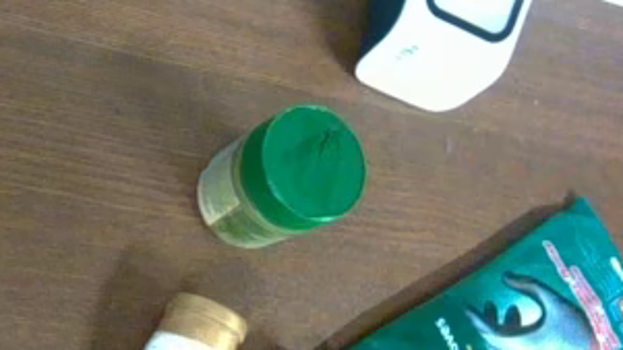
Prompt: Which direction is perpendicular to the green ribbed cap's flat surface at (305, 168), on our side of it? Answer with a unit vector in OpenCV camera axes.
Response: x=0.57, y=-0.23, z=-0.79

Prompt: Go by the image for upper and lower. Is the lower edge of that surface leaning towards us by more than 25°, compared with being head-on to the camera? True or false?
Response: false

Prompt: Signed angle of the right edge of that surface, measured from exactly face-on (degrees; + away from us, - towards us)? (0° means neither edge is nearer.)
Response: 35

